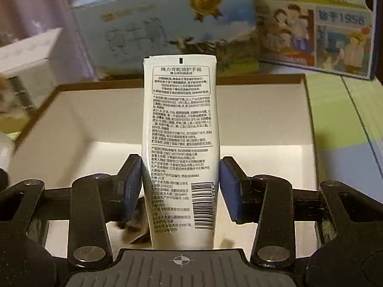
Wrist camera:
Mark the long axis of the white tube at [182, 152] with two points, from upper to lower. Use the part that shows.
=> [184, 54] and [180, 249]
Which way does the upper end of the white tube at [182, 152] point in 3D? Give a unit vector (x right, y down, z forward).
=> x=0.01, y=-1.00, z=0.04
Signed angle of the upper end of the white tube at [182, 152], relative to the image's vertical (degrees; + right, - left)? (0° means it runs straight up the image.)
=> 1
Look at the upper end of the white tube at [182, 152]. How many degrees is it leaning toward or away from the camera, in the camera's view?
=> 1° away
